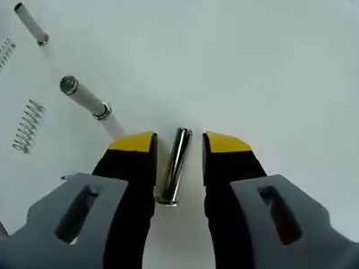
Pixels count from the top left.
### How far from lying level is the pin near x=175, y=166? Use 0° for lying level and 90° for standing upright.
1 deg

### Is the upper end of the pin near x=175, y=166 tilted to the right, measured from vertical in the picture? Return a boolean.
true

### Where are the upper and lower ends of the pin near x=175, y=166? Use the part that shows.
x=183, y=128 and x=166, y=204

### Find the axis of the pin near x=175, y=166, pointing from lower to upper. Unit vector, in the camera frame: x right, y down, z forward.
(0.19, -0.97, 0.13)

